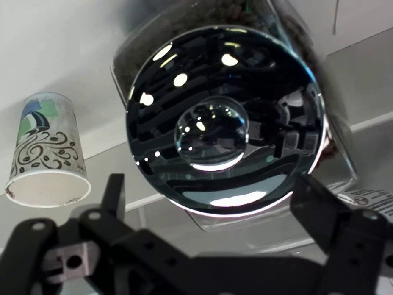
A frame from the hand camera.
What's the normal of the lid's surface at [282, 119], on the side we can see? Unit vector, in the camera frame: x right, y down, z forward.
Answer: x=-0.07, y=0.17, z=-0.98
